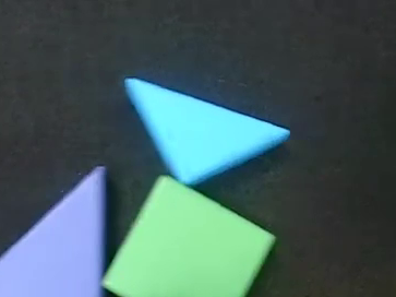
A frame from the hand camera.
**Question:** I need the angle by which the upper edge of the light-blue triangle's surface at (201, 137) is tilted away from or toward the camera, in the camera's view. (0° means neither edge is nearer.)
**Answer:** 17 degrees away

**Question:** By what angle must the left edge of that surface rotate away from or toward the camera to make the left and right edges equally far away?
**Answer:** Turn it 6 degrees away from the camera

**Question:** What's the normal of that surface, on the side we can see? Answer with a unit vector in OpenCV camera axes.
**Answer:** (0.10, -0.28, -0.96)

